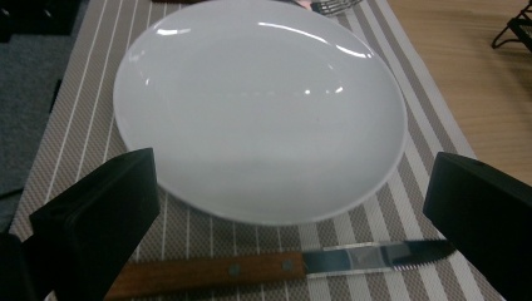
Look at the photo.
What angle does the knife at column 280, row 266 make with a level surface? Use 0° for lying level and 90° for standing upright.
4 deg
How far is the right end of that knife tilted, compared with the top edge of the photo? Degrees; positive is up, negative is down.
6
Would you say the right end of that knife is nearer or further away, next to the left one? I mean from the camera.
further away
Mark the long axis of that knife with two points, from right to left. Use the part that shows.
column 454, row 248 and column 107, row 282
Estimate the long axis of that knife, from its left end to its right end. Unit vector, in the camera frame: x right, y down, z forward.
(0.97, 0.01, 0.25)
